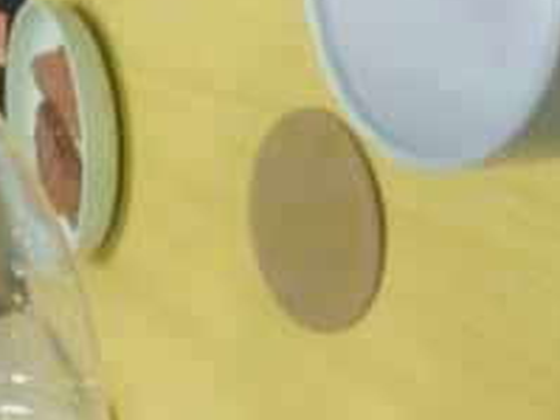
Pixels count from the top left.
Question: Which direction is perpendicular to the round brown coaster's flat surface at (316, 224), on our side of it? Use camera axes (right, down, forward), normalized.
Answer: (-0.91, 0.09, -0.40)

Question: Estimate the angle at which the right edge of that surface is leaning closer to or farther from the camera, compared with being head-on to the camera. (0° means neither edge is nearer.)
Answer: 64° closer.

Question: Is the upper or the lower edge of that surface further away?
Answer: Lower.

